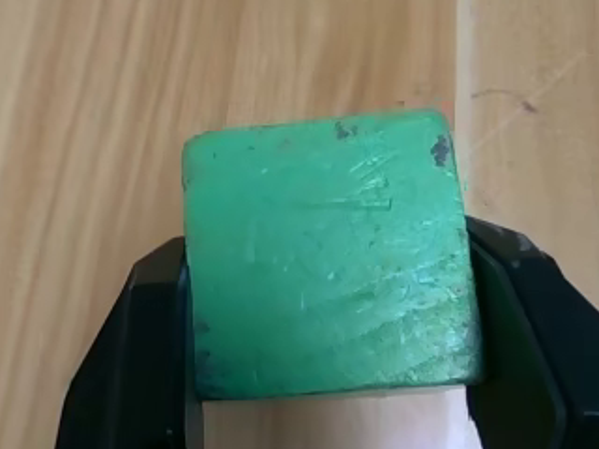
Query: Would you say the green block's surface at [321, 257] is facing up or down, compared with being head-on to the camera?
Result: Up.
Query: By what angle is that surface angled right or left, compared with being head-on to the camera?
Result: Right by 2 degrees.
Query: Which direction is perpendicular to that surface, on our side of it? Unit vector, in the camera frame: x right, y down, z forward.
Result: [0.00, -0.26, -0.96]
